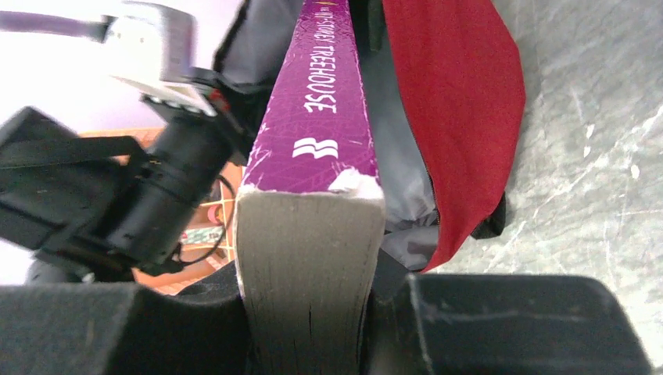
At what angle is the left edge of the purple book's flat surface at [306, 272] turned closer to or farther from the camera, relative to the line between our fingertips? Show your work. Normal (right, down, forward): [0.00, 0.44, -0.90]
Line between the fingertips: [1.00, 0.00, -0.02]
Result: 1 deg closer
